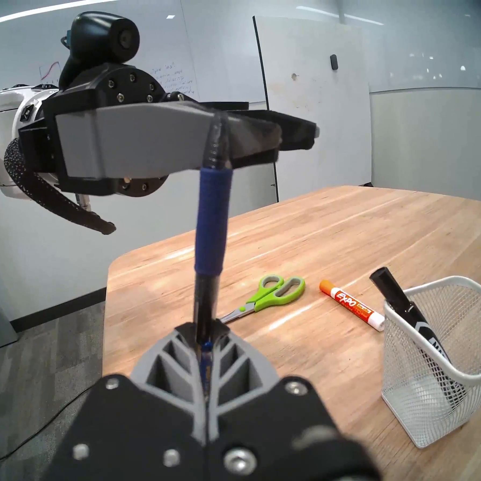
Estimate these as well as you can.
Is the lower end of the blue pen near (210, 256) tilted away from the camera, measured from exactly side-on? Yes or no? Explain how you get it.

Ends: lower (198, 398); upper (221, 112)
Axis, upper to lower (right, down, forward): [-0.11, 0.96, 0.26]
Result: Yes.

